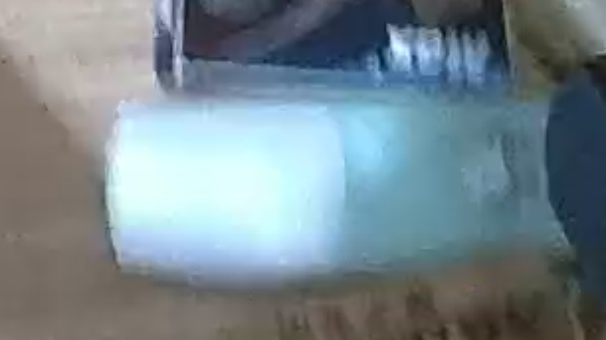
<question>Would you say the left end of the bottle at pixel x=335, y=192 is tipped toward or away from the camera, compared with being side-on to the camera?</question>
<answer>Toward the camera</answer>
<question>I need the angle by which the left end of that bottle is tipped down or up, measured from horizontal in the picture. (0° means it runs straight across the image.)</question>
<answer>Down by 4°</answer>
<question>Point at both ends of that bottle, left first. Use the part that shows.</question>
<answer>x=106, y=200 and x=564, y=172</answer>
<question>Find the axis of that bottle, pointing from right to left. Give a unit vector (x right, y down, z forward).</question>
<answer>[-0.98, 0.04, -0.21]</answer>
